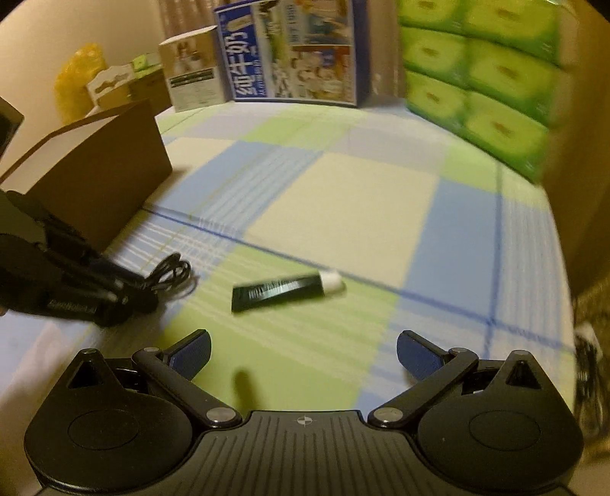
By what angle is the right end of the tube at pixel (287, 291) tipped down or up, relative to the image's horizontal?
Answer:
up by 11 deg
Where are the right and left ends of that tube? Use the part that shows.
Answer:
(344, 279) and (229, 301)
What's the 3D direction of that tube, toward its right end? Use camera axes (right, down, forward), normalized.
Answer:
(0.98, -0.19, -0.02)
